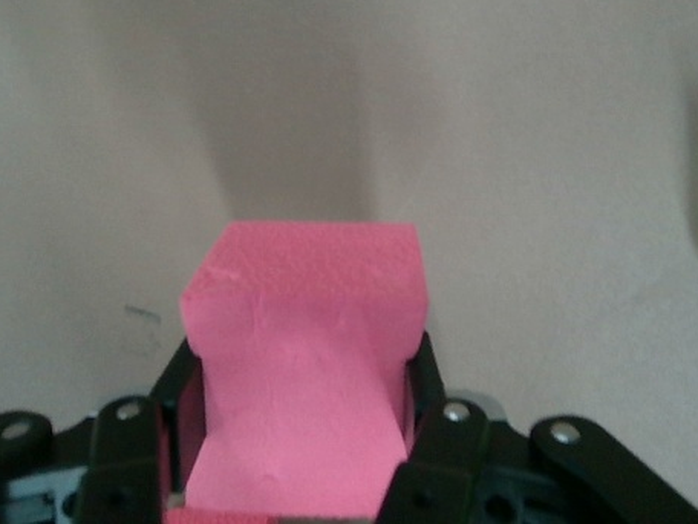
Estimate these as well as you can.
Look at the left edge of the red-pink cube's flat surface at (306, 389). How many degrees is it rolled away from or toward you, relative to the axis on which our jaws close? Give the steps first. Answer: Normal (right, down, forward): [0.01, 0.36, -0.93]
Line between the fingertips: [1.00, -0.02, 0.00]
Result: 0°
